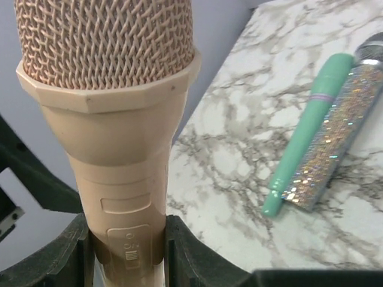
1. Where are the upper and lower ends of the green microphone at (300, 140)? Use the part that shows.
(344, 53) and (264, 215)
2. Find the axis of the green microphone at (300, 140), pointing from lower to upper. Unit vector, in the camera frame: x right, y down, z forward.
(0.42, -0.90, 0.11)
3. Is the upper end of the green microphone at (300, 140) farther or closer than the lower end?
farther
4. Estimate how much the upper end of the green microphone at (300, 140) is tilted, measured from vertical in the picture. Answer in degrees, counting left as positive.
-26
